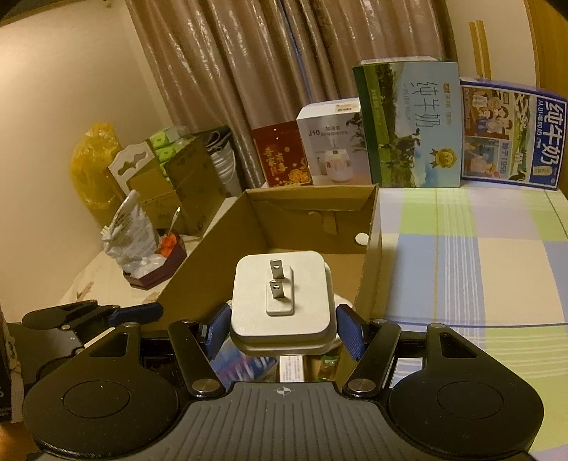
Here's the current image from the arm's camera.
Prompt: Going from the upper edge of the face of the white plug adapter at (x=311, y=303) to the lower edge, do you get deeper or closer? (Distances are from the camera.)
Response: closer

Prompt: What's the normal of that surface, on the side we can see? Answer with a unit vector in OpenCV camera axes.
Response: (-0.11, -0.69, -0.71)

